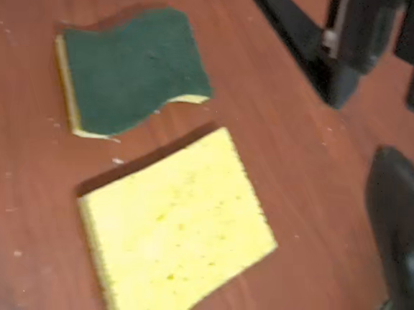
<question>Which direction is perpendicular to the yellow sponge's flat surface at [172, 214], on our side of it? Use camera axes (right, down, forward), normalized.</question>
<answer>[0.55, -0.16, -0.82]</answer>
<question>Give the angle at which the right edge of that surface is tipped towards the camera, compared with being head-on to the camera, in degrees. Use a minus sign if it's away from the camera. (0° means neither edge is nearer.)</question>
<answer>-30</answer>
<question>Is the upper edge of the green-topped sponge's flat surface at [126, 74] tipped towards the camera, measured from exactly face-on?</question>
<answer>No</answer>
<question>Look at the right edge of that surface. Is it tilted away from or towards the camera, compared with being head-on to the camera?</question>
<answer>Away from the camera</answer>
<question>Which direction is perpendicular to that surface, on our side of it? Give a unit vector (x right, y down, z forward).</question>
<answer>[0.51, -0.17, -0.84]</answer>
